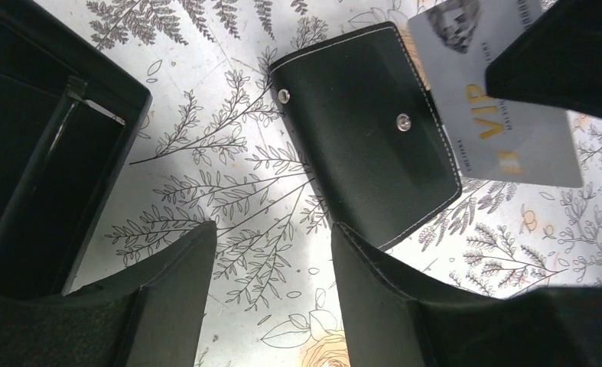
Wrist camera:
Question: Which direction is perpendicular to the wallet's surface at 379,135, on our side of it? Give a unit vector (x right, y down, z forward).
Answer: (0.37, -0.07, -0.93)

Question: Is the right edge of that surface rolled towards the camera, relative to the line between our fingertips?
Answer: No

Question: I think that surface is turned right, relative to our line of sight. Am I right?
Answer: Yes

